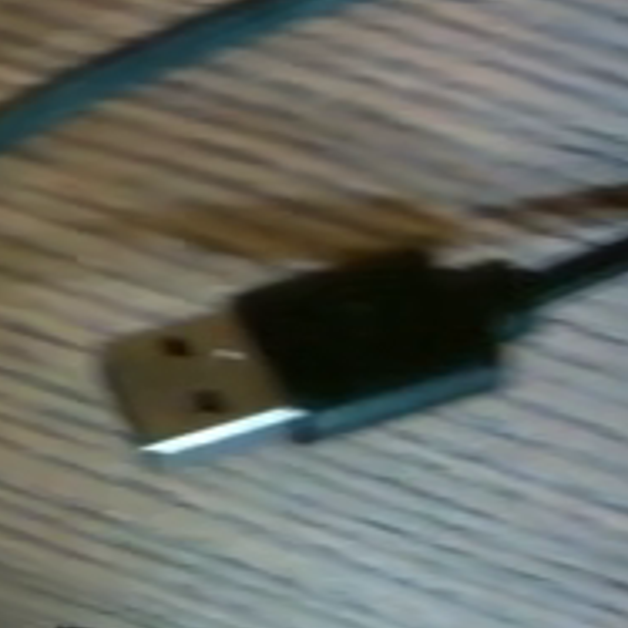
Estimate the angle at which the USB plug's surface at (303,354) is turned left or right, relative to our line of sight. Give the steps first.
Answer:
Normal (right, down, forward): (0.03, -0.61, -0.79)
Result: right by 2 deg
